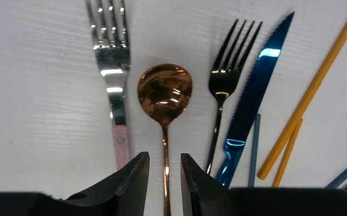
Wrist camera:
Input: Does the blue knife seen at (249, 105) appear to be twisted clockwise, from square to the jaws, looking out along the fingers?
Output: Yes.
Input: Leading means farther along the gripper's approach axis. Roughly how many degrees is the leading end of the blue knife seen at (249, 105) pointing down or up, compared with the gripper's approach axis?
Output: 65 degrees up.
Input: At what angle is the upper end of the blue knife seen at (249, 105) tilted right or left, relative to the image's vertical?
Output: 20 degrees right.
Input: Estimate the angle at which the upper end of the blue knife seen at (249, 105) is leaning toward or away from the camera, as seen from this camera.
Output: 14 degrees toward the camera.
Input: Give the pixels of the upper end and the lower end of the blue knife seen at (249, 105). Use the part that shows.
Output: (284, 10) and (220, 184)
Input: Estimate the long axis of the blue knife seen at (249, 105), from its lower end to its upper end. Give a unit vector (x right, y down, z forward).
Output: [0.20, -0.93, -0.31]
